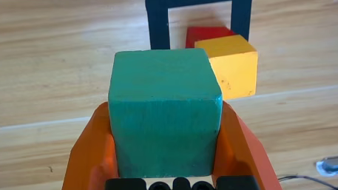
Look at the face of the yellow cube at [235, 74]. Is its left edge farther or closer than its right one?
closer
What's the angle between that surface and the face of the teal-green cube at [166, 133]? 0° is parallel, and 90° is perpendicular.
5 degrees
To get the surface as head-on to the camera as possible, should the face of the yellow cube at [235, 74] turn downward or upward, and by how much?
turn it upward by 26 degrees
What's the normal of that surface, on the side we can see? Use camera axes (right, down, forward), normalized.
x=0.15, y=0.47, z=-0.87
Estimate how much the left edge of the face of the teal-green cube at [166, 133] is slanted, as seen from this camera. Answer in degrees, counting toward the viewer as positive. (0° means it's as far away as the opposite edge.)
5
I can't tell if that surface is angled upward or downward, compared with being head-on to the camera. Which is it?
downward
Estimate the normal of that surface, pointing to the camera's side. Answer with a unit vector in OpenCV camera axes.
x=0.07, y=0.51, z=-0.86
